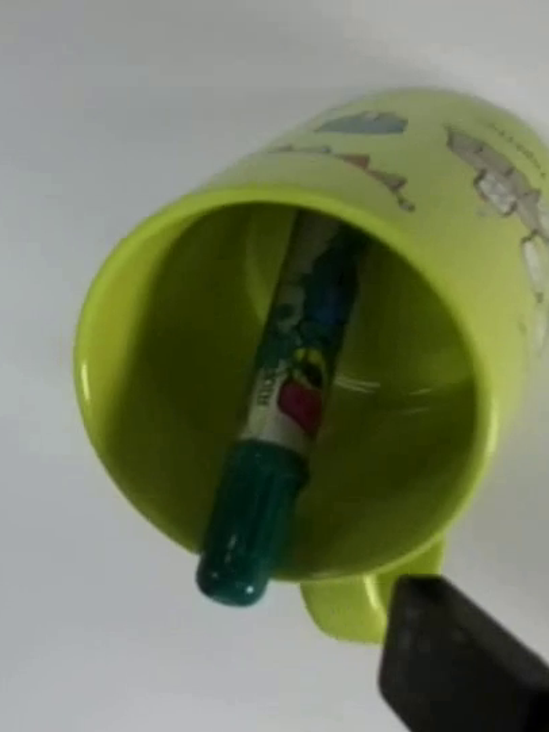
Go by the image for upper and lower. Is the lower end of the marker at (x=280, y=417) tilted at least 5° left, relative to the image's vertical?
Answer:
Yes
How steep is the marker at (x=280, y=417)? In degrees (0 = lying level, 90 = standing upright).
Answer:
52°
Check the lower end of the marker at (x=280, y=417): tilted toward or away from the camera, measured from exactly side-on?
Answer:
Toward
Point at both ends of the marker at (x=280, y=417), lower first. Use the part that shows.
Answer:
(x=222, y=603) and (x=341, y=218)
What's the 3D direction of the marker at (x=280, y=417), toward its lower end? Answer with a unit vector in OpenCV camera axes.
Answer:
(-0.24, 0.87, -0.43)
